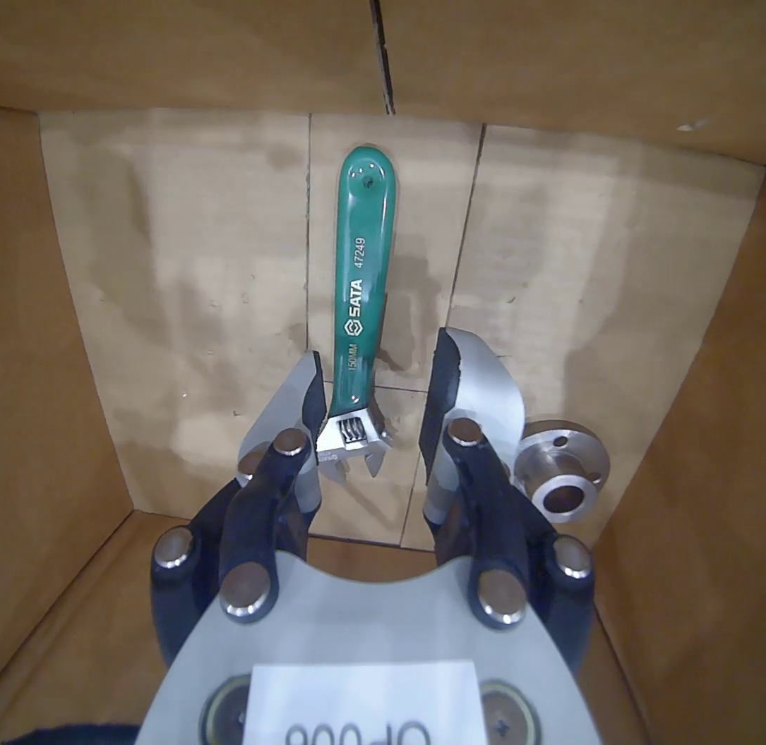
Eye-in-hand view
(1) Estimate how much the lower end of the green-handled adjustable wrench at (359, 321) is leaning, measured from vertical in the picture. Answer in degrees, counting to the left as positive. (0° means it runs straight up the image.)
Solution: 3
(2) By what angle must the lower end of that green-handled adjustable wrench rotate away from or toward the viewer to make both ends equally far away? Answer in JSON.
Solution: {"turn": "toward", "degrees": 23}
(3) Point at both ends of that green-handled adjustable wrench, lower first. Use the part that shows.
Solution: (349, 481) and (368, 146)
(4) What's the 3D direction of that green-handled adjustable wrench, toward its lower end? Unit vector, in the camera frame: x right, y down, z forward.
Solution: x=-0.09, y=0.89, z=0.45
